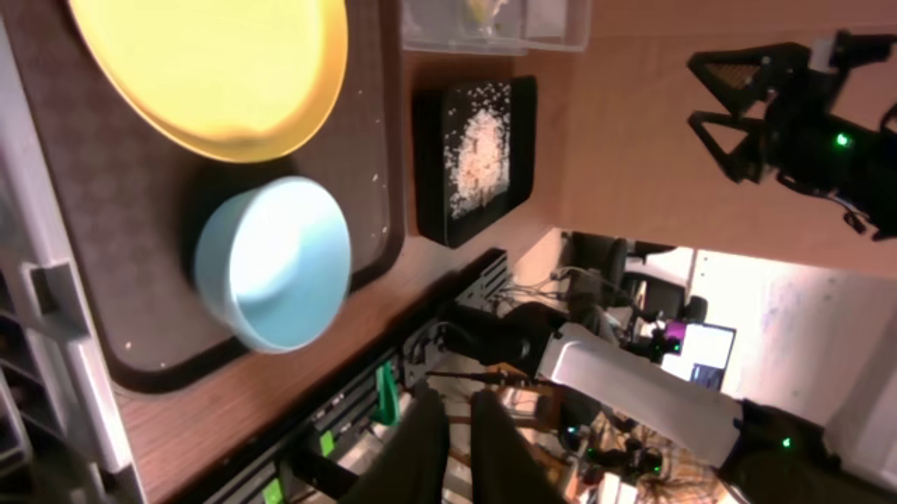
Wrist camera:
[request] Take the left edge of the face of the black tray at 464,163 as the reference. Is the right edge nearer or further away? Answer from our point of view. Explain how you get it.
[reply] Normal (right, down, forward): [0.85, 0.18, -0.49]
Result: further away
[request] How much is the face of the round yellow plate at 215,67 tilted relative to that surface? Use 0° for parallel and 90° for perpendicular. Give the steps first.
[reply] Normal (right, down, forward): [0.86, 0.18, -0.48]
Other normal: [0.85, 0.18, -0.49]
Result: 1 degree
